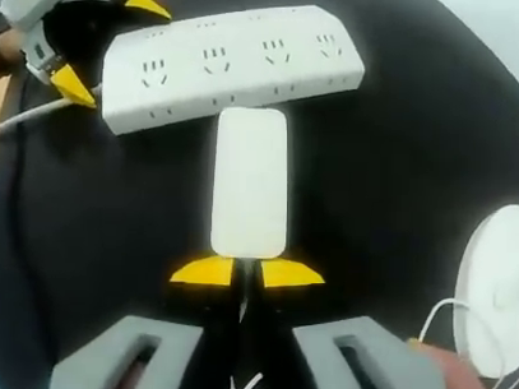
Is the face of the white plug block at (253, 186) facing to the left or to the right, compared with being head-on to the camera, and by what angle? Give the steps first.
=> Normal (right, down, forward): [-0.01, -0.18, -0.98]
Result: 2° to the left.
